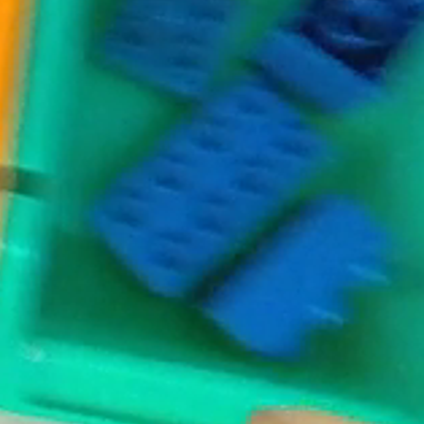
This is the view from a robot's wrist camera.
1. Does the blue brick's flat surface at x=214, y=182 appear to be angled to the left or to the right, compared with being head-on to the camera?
Right.
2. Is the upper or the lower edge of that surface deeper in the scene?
Upper.
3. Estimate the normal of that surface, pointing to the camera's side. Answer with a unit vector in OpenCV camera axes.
[0.16, -0.15, -0.98]
